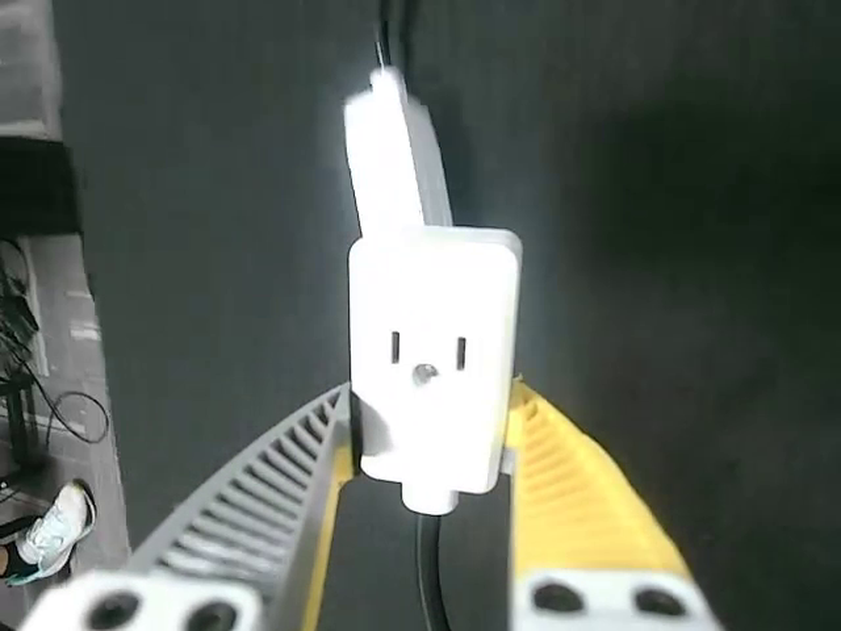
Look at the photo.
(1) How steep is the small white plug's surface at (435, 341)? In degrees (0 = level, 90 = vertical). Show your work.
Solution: Normal (right, down, forward): x=-0.19, y=0.30, z=-0.94
Up: x=-0.39, y=0.22, z=-0.89
Result: 13 degrees.
